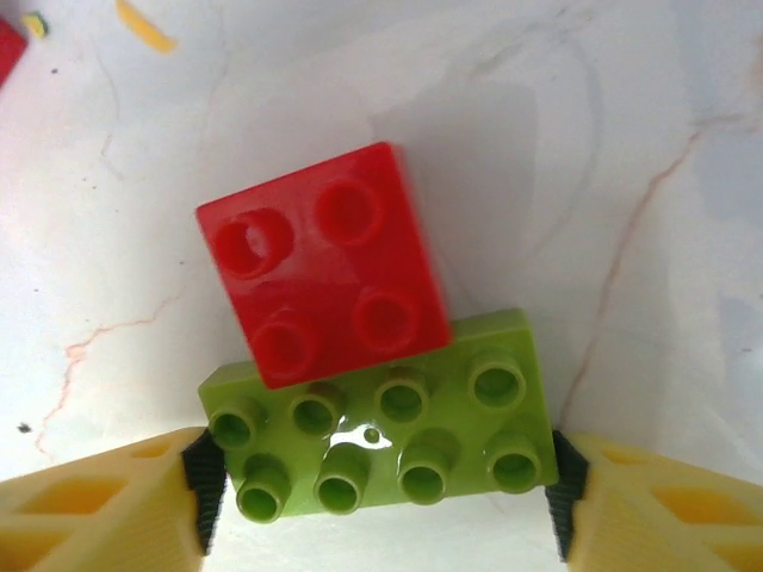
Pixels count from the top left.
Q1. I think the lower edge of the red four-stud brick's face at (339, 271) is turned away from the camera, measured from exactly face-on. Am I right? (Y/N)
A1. Y

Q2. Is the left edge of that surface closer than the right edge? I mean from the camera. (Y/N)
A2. N

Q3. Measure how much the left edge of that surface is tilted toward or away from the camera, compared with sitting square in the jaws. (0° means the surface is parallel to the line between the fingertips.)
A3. 7 deg away

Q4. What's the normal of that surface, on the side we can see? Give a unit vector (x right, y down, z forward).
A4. [-0.13, 0.28, -0.95]

